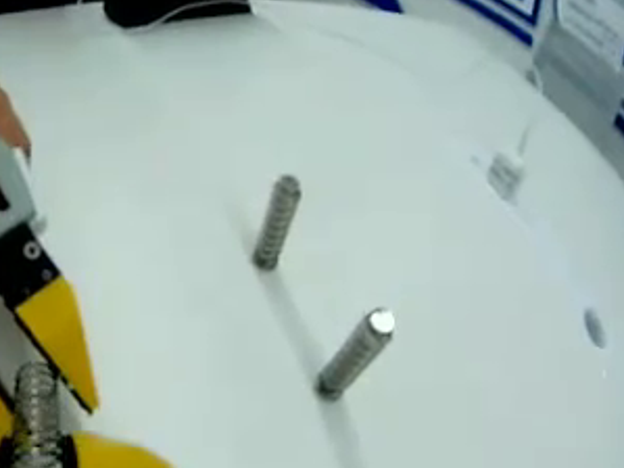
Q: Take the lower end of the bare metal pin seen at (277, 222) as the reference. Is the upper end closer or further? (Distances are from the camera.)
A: closer
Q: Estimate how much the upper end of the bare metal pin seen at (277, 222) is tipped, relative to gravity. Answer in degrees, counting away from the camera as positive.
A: 0
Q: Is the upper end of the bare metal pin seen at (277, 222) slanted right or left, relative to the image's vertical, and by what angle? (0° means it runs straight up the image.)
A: 18 degrees right
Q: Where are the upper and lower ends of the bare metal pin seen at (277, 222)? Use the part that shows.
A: (291, 175) and (261, 269)
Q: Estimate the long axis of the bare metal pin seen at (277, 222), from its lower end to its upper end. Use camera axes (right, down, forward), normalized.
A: [0.31, -0.71, -0.63]
